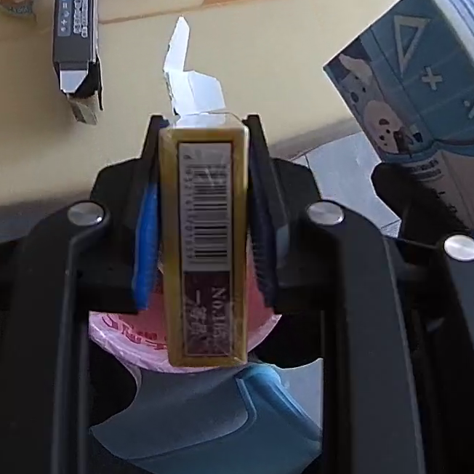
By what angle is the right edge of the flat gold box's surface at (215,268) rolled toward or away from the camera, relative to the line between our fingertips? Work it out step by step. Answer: Normal (right, down, forward): (0.05, 0.32, -0.95)
Line between the fingertips: (1.00, -0.02, 0.08)
Result: toward the camera by 2 degrees
